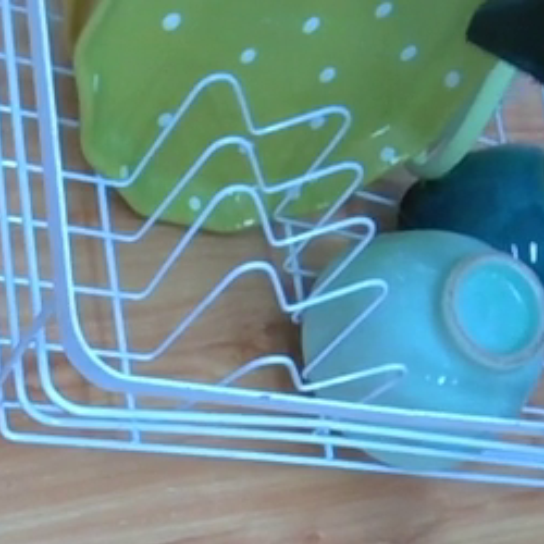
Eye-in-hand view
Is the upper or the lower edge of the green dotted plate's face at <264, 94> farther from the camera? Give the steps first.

Normal (right, down, forward): x=0.42, y=0.58, z=-0.70
Result: lower

